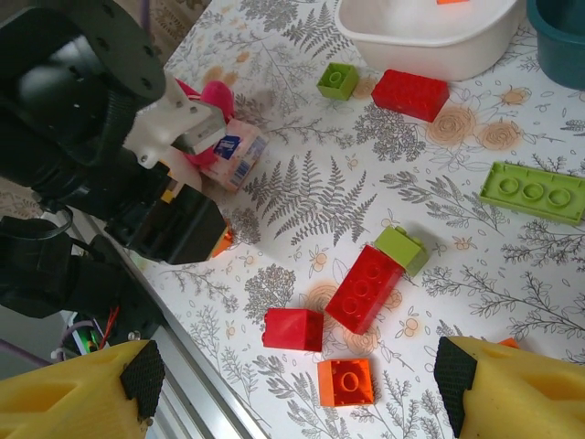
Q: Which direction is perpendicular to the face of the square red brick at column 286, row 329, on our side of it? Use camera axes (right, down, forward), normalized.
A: (-0.49, -0.35, -0.80)
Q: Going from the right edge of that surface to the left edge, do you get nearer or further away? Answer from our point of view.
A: further away
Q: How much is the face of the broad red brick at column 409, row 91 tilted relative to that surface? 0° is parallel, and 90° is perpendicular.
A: 2°
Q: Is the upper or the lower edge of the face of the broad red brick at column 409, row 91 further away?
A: upper
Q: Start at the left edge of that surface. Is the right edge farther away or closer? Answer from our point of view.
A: closer
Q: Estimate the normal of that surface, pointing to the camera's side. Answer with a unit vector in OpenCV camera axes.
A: (-0.49, -0.32, -0.81)
